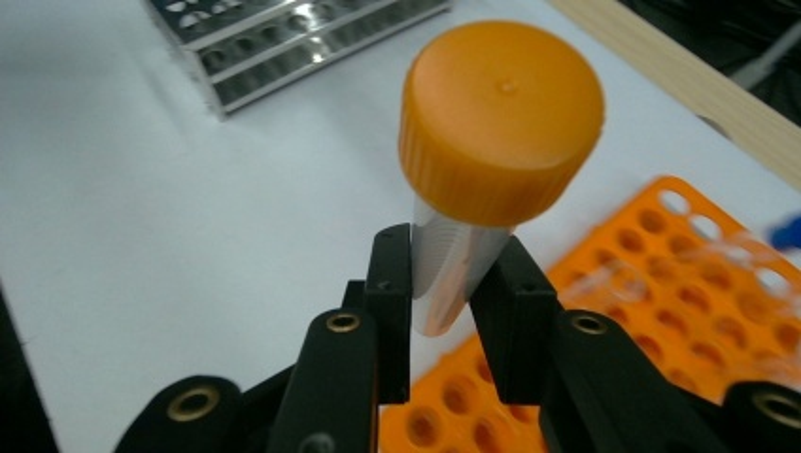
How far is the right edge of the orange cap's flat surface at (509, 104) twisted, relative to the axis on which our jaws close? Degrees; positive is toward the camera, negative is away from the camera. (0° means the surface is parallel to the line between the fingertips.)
1
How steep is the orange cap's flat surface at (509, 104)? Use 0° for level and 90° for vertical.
5°
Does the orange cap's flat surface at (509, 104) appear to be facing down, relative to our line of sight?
no
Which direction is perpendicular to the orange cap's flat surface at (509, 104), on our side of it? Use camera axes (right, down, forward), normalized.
x=-0.01, y=-0.37, z=-0.93
